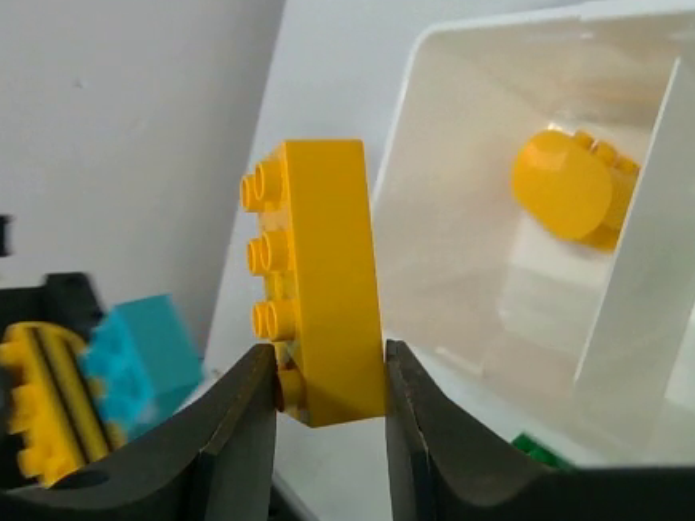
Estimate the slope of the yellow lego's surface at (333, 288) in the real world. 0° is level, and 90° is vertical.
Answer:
71°
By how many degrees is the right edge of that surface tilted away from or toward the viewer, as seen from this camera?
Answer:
13° away
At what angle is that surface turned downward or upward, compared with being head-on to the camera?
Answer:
2° up
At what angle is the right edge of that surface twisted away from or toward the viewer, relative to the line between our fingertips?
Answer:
16° away
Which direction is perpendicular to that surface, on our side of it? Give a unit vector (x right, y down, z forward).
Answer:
x=0.25, y=-0.07, z=-0.96
